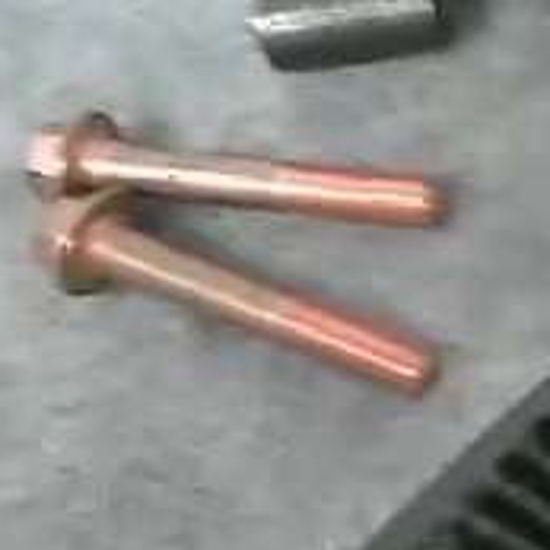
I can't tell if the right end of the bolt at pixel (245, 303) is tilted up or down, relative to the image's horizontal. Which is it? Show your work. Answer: Ends: right (436, 375); left (38, 223)
Result: Down.
